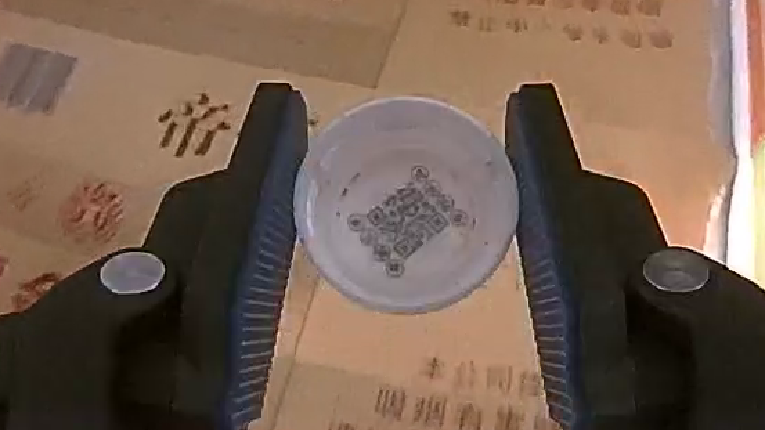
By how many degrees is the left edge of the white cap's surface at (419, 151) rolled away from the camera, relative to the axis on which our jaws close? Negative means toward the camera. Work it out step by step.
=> Normal (right, down, forward): x=-0.17, y=0.05, z=-0.98
Line between the fingertips: x=1.00, y=0.01, z=-0.03
Result: 8
